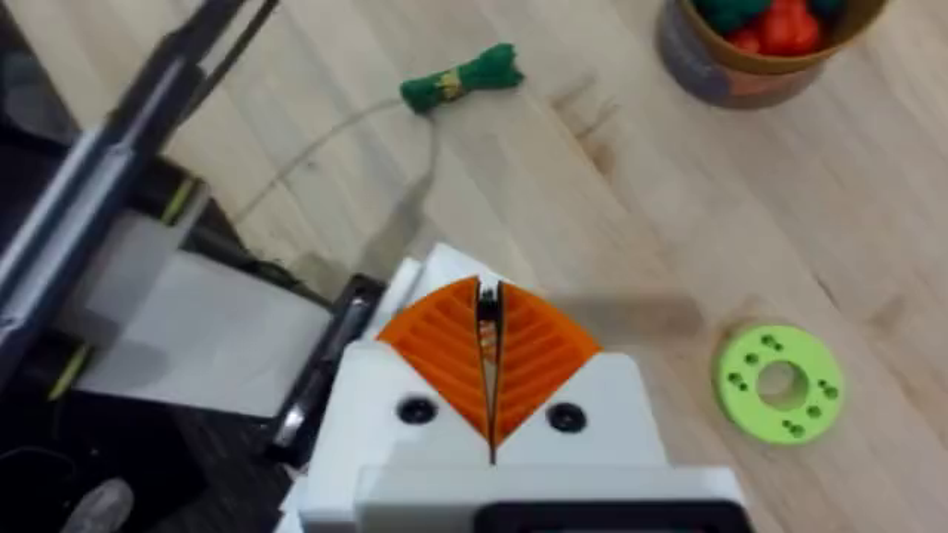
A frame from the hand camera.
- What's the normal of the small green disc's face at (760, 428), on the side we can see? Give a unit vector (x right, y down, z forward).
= [-0.13, 0.00, -0.99]
